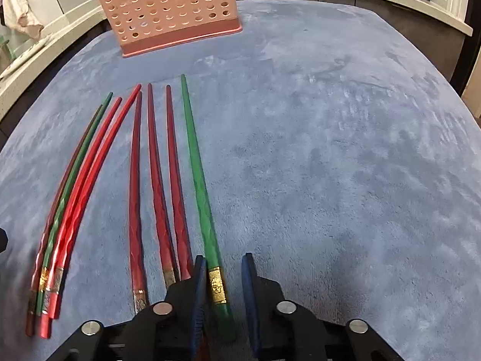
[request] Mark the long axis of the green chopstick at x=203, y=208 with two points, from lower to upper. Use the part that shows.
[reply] x=229, y=341 and x=183, y=74
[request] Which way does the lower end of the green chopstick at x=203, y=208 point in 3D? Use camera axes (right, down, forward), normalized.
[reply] x=0.23, y=0.79, z=-0.57
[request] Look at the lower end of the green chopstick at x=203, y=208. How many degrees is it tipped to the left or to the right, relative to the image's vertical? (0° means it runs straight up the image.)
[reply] 10° right.
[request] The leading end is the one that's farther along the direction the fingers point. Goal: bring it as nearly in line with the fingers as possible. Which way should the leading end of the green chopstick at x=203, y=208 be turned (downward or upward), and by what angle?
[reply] Turn it 45° down.
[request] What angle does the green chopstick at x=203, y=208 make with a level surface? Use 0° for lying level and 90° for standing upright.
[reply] 1°.
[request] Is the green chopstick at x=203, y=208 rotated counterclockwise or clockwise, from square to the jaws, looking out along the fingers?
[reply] CCW.
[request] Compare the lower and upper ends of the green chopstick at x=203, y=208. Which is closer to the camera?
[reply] Lower.
